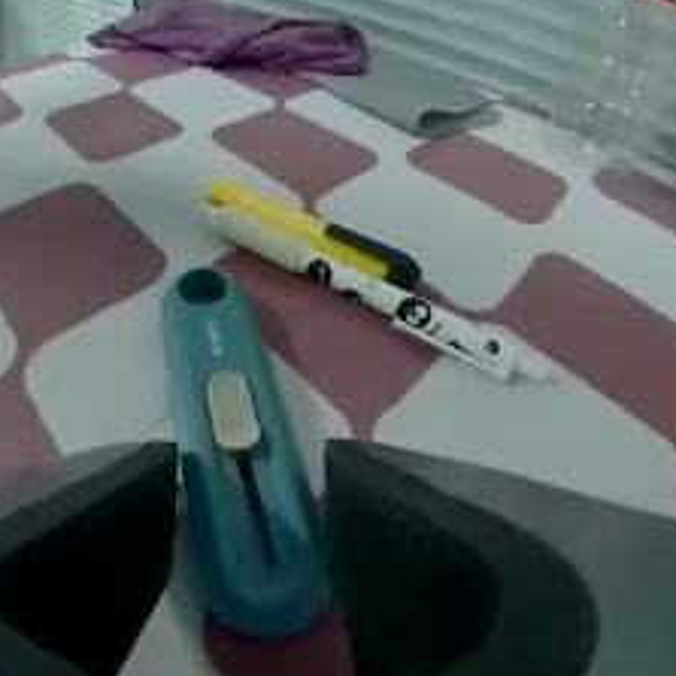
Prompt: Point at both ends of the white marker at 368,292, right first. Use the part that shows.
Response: 545,380 and 204,208

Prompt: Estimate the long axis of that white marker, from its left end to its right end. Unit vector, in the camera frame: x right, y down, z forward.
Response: x=0.86, y=0.48, z=-0.17

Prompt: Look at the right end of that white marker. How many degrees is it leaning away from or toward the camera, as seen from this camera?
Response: Toward by 11 degrees

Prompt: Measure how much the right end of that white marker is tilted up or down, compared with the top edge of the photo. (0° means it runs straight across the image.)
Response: Down by 27 degrees

